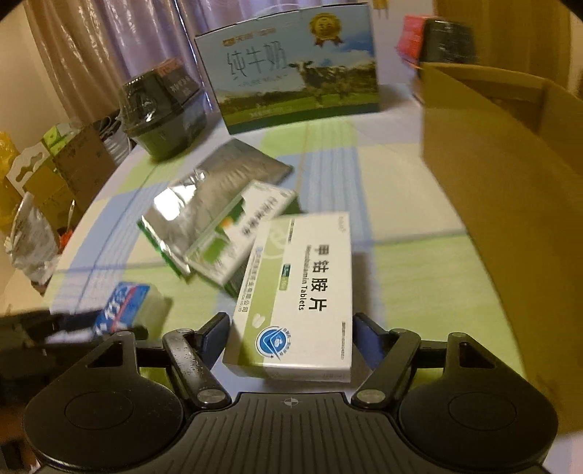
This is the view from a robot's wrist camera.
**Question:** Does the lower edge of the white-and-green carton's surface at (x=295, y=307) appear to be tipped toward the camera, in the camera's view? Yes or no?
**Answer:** yes

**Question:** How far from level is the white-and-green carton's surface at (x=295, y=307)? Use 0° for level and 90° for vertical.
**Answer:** 6 deg

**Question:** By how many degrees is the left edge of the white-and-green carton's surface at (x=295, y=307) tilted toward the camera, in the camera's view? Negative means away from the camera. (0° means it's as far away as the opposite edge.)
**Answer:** -7

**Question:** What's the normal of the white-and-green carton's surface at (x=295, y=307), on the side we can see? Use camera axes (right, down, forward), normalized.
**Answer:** (-0.11, -0.72, -0.69)

